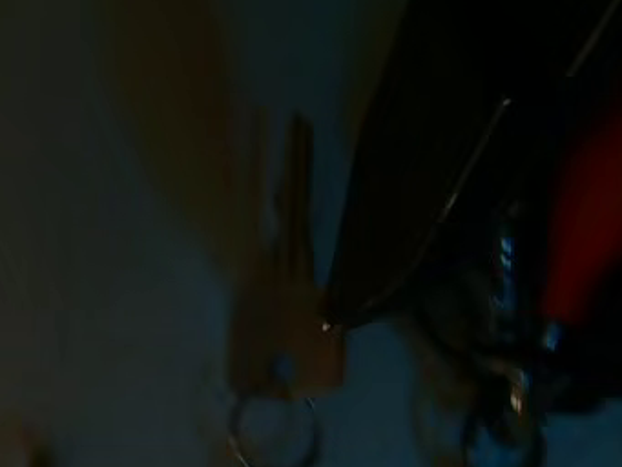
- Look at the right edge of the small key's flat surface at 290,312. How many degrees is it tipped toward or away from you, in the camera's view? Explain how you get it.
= Normal (right, down, forward): [0.27, -0.18, -0.95]
Result: 15° away
